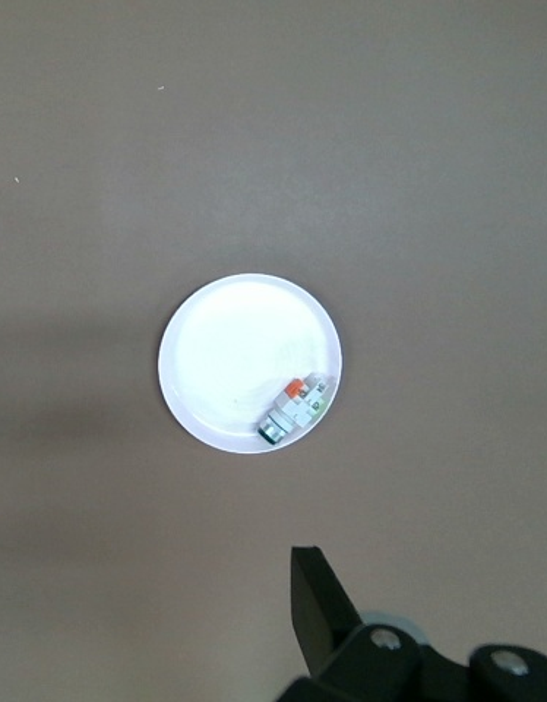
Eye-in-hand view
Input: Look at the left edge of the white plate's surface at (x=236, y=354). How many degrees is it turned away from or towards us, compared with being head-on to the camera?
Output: 7 deg towards us.
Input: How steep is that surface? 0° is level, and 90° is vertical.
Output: 1 deg.
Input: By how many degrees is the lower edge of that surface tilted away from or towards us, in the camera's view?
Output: 10 deg away from us.
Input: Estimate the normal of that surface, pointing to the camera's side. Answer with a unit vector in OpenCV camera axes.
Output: [0.18, 0.16, -0.97]
